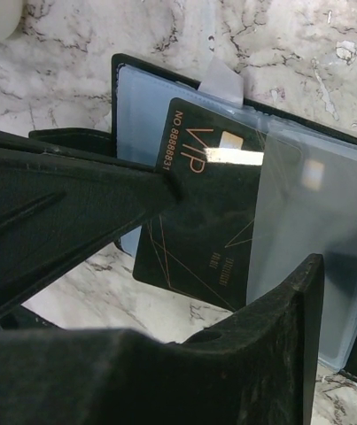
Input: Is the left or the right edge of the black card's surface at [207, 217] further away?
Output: the left edge
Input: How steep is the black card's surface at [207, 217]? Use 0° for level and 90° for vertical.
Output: 10°
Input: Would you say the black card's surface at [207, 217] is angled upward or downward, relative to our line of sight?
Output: downward
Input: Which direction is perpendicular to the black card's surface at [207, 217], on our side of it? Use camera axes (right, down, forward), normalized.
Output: x=-0.60, y=0.28, z=-0.75
